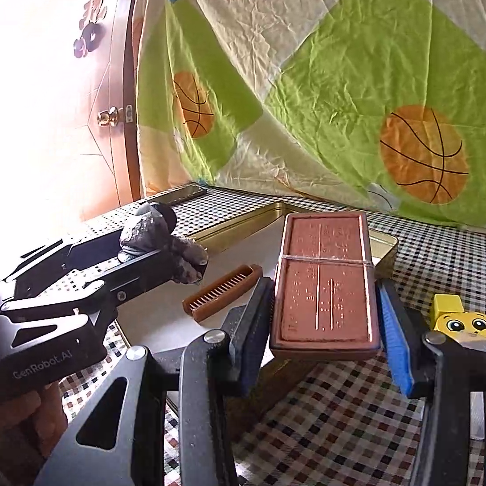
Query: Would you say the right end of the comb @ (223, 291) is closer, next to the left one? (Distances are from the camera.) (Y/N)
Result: N
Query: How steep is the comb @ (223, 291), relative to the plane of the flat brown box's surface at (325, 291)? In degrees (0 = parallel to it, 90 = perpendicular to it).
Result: 22°
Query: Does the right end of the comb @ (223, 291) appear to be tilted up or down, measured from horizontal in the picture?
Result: up
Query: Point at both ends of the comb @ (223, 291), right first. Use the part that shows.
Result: (261, 266) and (186, 315)
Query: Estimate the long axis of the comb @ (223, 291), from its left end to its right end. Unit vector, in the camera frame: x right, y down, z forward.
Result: [0.71, -0.39, 0.59]
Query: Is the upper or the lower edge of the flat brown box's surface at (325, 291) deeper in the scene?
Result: upper
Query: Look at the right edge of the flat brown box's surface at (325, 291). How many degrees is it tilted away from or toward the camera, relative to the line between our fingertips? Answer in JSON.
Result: {"direction": "toward", "degrees": 4}
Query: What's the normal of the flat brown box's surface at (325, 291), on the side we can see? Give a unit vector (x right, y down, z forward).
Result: [-0.27, -0.64, -0.72]
